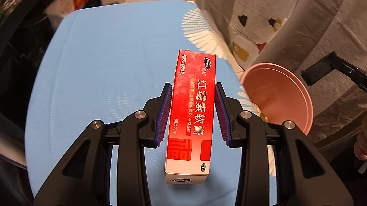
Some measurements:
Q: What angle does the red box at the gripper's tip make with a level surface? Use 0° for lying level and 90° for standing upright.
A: 10°
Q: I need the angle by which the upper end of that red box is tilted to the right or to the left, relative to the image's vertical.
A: right by 5°
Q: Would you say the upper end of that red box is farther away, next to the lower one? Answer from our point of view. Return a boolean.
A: true
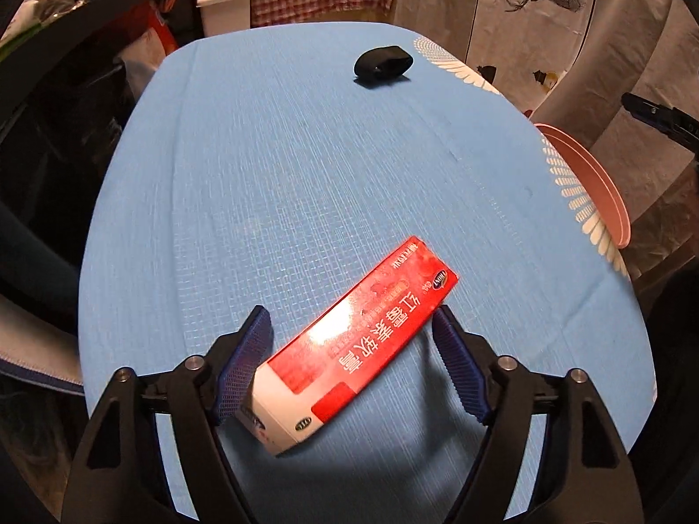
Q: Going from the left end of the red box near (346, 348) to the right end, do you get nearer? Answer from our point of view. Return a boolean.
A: false
